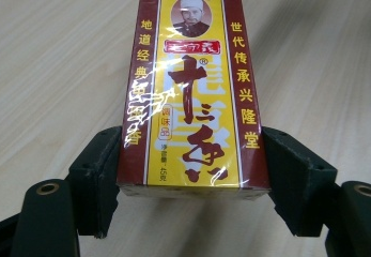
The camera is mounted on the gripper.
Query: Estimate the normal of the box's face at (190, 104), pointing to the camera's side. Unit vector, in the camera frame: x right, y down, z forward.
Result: (0.06, -0.41, -0.91)
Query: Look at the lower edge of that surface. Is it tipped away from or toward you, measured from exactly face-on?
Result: toward me
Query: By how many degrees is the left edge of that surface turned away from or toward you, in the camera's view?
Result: 5° toward me
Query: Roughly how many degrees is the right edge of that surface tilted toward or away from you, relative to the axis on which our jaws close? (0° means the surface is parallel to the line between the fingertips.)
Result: 0°
